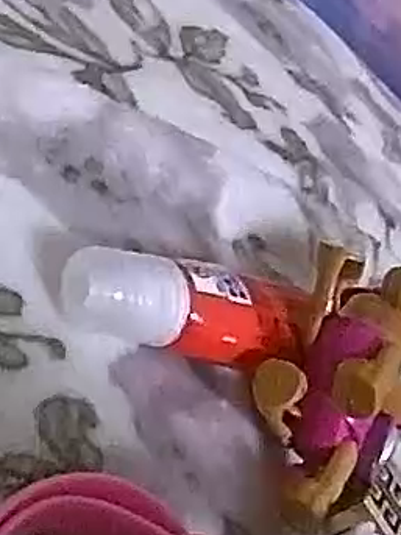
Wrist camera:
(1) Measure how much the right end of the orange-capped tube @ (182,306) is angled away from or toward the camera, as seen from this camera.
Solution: 30° away.
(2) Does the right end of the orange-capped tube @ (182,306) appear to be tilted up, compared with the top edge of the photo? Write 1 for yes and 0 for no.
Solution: 0
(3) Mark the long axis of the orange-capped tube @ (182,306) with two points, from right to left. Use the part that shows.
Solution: (301,335) and (60,283)
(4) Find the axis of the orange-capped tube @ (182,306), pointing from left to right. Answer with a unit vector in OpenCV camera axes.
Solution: x=0.85, y=0.15, z=0.50
